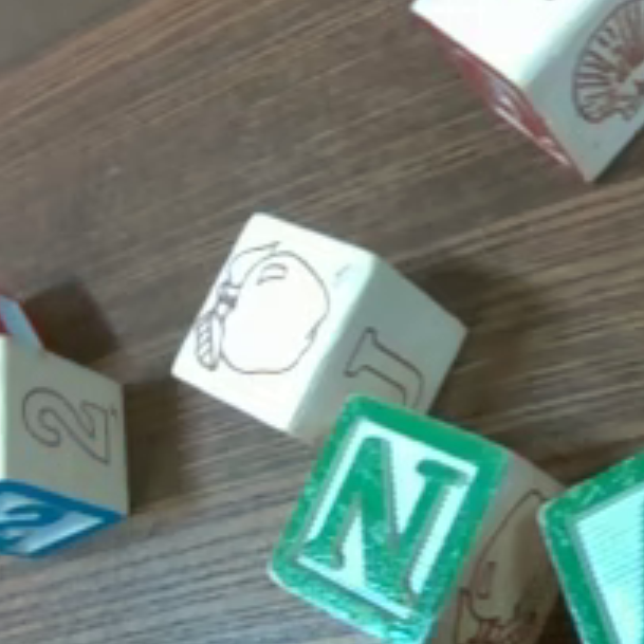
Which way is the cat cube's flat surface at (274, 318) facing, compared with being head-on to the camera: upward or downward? up
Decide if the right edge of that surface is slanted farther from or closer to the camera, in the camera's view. closer
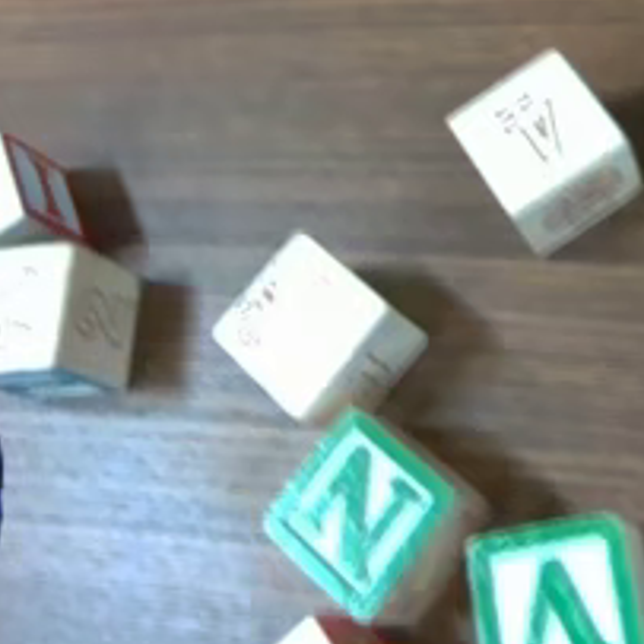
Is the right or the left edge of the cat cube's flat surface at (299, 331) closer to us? right
